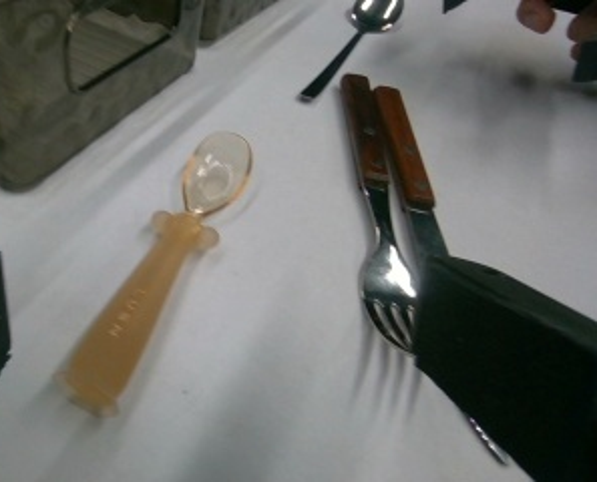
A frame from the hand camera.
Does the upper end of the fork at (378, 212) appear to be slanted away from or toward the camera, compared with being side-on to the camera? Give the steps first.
Ends: upper (356, 72); lower (399, 352)
Axis, lower to upper (right, down, forward): x=0.00, y=-0.79, z=0.62
Result: away

